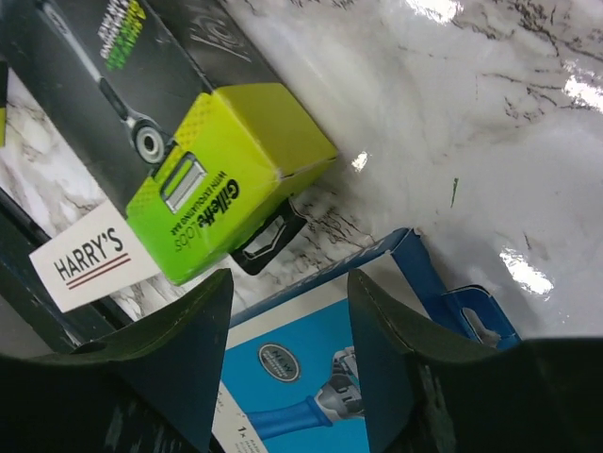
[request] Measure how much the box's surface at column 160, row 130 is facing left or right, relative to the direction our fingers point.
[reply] left by 31 deg
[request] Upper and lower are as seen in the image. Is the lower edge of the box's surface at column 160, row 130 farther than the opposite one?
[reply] yep
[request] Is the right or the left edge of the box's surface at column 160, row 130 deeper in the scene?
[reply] the left edge
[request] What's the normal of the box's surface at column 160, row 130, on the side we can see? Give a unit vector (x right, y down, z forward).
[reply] [-0.47, 0.33, -0.82]
